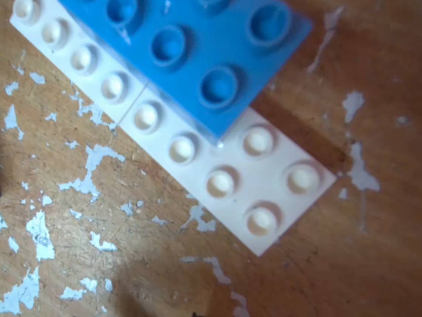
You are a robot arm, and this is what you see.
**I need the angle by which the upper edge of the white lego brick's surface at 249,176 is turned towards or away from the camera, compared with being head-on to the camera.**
0°

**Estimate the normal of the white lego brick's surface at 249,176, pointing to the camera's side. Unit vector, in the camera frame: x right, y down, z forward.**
x=0.04, y=-0.06, z=-1.00

